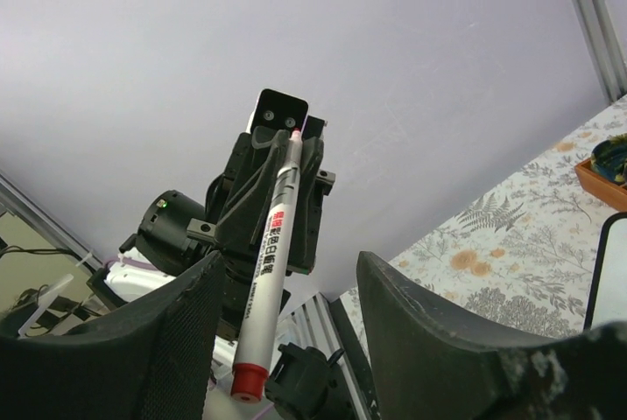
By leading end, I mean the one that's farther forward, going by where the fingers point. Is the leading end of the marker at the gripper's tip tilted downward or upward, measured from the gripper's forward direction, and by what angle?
Down by 3 deg
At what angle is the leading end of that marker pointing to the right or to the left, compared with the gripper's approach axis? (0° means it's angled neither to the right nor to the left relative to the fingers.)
Right by 7 deg
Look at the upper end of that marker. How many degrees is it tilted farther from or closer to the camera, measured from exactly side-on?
Farther by 40 deg
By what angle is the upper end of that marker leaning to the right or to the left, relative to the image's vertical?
Right by 12 deg
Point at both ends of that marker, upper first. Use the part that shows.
(299,130) and (243,402)
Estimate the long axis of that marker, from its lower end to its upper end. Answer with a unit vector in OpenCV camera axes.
x=0.09, y=-0.72, z=0.69
